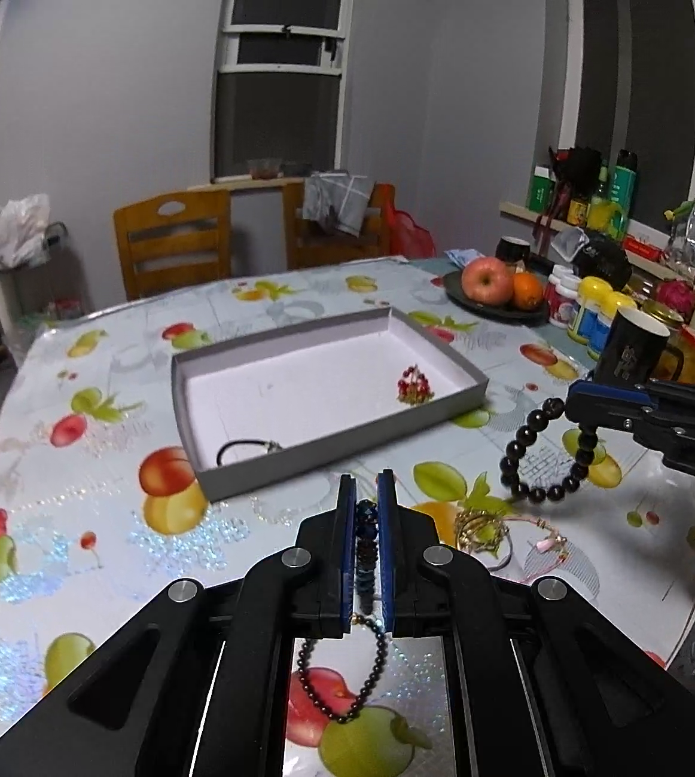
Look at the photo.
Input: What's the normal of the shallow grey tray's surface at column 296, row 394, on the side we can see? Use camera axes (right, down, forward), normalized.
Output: [0.04, -0.81, -0.59]
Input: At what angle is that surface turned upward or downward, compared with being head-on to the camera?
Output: 53° upward
